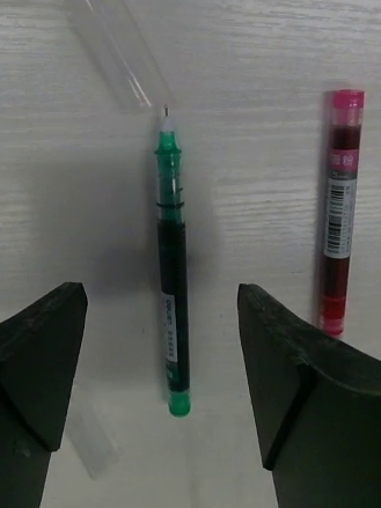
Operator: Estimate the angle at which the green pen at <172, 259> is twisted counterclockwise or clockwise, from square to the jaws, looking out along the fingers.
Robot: 2 degrees counterclockwise
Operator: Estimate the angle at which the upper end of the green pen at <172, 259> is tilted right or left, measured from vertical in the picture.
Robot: 2 degrees left
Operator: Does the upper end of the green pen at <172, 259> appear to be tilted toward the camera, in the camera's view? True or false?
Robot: true
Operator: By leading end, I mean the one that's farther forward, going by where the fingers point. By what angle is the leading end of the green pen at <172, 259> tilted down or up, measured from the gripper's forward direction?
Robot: 62 degrees up
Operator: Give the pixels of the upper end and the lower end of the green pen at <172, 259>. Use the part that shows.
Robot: <166, 106> and <179, 416>
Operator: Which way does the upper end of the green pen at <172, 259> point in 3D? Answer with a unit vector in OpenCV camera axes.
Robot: (-0.02, -0.91, -0.41)
